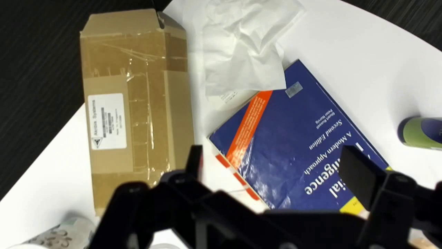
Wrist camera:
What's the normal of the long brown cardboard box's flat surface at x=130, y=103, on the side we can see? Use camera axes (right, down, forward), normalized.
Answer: [-0.02, 0.00, -1.00]
